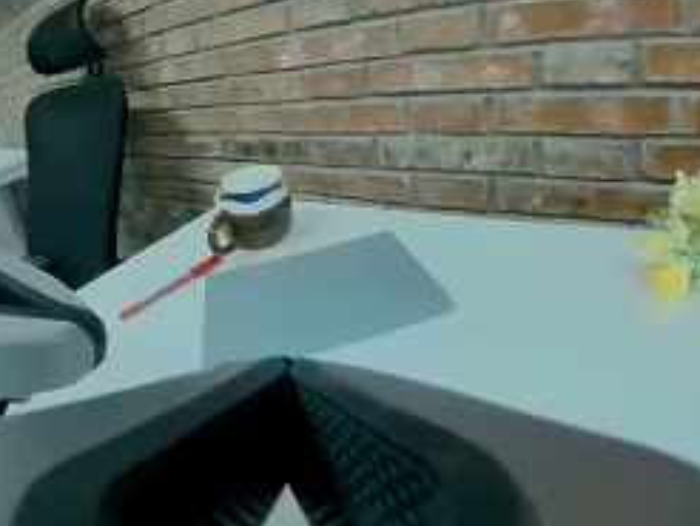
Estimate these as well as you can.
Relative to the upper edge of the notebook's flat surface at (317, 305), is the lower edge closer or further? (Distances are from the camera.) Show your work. Normal (right, down, forward): x=-0.14, y=-0.84, z=-0.53
Result: closer
